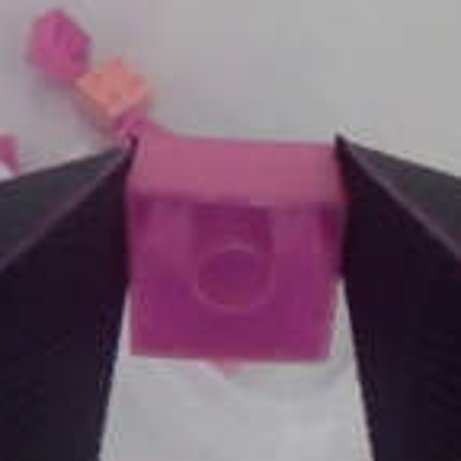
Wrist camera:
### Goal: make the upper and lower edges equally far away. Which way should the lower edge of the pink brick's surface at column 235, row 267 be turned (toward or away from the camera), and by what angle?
Turn it 31 degrees toward the camera

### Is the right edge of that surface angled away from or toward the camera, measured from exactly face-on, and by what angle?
1 degree toward the camera

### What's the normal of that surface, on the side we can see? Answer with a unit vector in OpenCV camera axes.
[-0.02, 0.47, -0.88]

